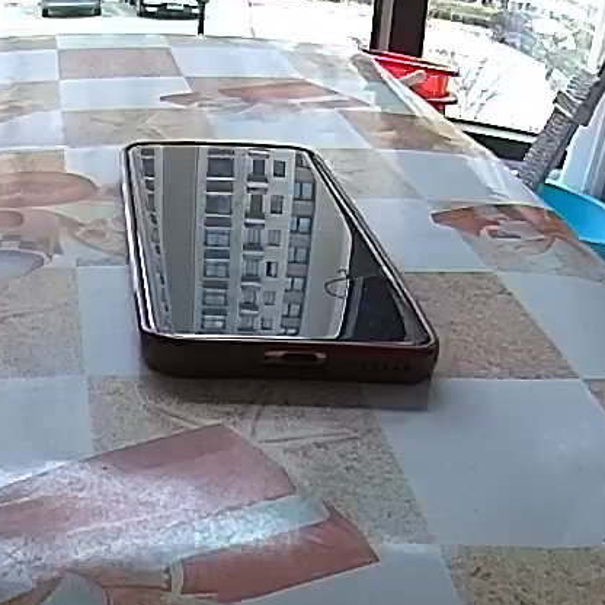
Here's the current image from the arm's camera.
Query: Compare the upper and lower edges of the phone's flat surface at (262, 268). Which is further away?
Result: The upper edge
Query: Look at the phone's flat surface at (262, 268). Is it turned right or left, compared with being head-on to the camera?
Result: Right
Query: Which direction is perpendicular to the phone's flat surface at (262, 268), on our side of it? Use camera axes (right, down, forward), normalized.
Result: x=0.11, y=-0.88, z=-0.46
